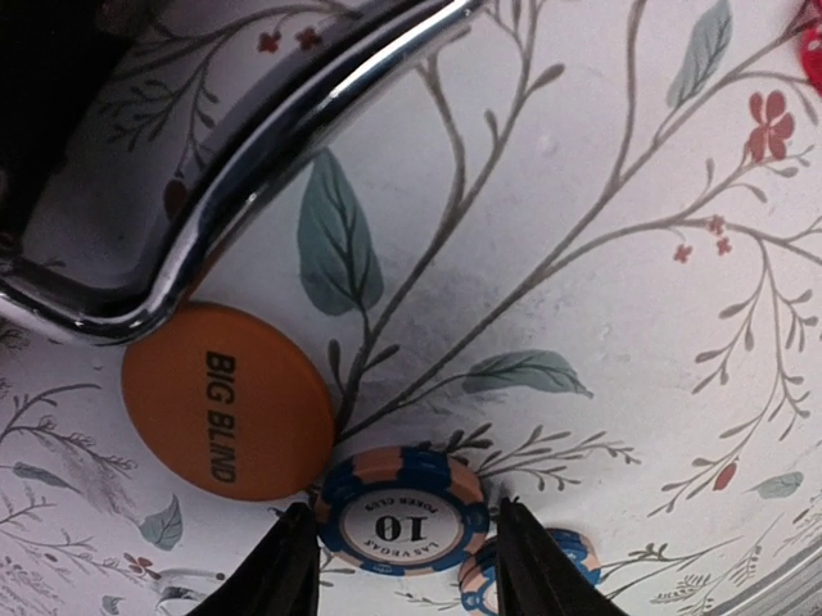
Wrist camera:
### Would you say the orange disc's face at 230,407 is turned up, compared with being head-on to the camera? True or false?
False.

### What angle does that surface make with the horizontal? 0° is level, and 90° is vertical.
1°.

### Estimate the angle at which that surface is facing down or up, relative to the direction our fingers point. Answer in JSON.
{"direction": "up", "degrees": 5}

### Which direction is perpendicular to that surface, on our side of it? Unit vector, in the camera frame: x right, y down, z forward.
(0.01, 0.36, -0.93)

